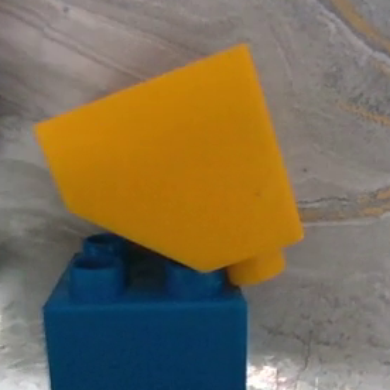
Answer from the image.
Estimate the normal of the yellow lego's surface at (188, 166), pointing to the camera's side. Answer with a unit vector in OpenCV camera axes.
x=0.03, y=0.20, z=-0.98

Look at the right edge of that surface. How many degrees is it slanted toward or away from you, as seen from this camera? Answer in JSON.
{"direction": "away", "degrees": 1}

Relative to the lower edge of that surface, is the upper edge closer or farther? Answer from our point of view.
closer

